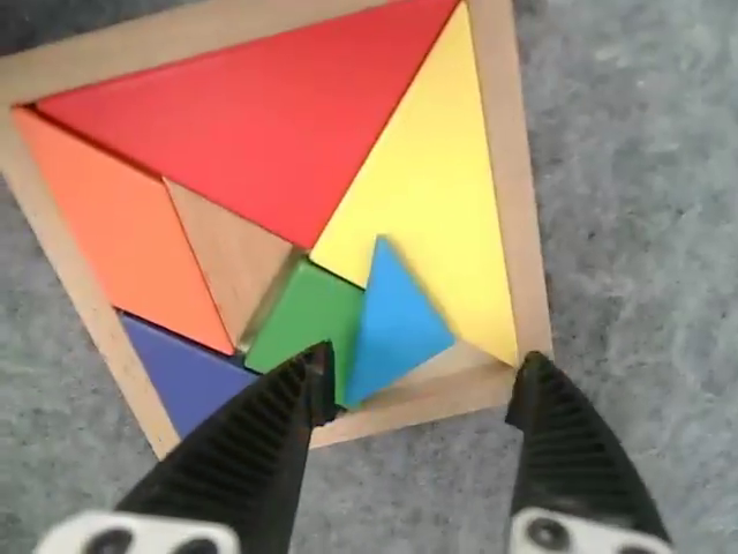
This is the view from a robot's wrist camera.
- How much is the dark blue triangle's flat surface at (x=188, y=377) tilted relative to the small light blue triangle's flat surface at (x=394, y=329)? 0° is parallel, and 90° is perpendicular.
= 1°
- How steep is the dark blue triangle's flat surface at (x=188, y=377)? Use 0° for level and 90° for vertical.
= 1°
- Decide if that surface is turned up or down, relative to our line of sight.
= down
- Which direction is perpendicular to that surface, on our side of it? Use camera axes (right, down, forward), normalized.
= x=0.09, y=0.41, z=-0.91
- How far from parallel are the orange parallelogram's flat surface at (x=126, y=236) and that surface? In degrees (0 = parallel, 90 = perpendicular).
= 0°
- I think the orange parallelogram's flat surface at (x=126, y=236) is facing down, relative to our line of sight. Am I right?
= yes
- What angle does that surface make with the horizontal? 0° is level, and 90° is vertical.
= 1°
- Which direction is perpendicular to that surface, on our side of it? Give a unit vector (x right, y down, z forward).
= x=0.09, y=0.41, z=-0.91
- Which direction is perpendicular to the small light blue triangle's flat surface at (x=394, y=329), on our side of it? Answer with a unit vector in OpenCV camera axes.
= x=0.07, y=0.40, z=-0.91
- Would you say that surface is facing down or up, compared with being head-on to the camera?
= down
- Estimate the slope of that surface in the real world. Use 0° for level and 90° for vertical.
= 2°
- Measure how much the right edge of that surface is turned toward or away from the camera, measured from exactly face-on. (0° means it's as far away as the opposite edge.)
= 8° away
